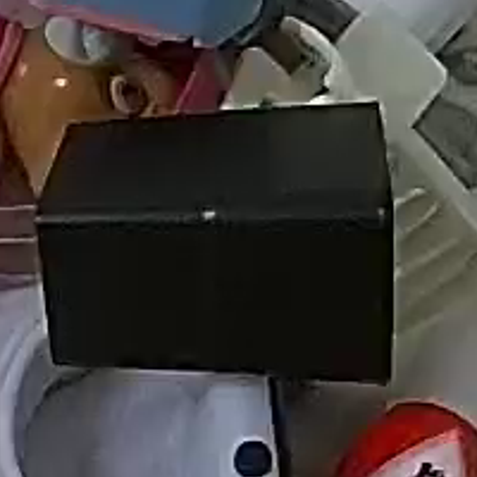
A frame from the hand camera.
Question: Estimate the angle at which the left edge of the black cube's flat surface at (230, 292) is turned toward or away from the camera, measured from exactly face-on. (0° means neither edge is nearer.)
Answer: 4 degrees away from the camera

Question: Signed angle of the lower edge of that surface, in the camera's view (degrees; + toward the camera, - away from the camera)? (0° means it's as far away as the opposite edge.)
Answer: -24

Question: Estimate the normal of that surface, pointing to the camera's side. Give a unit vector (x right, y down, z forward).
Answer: x=-0.06, y=0.38, z=-0.92

